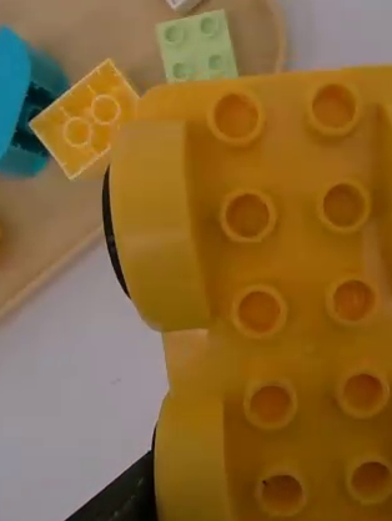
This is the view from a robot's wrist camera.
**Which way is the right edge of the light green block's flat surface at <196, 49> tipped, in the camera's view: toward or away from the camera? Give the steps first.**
Normal (right, down, forward): [-0.26, 0.03, -0.97]
Result: toward the camera

